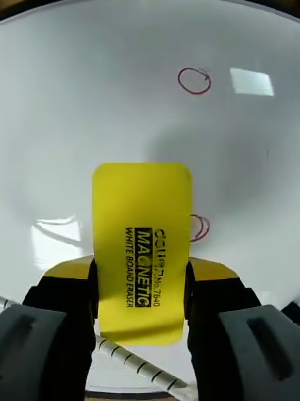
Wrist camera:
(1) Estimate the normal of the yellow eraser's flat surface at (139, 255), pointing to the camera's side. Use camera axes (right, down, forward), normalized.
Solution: (0.06, 0.03, -1.00)
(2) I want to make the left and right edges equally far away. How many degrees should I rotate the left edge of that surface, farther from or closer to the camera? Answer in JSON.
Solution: {"turn": "farther", "degrees": 1}
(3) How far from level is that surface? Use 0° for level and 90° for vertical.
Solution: 3 deg
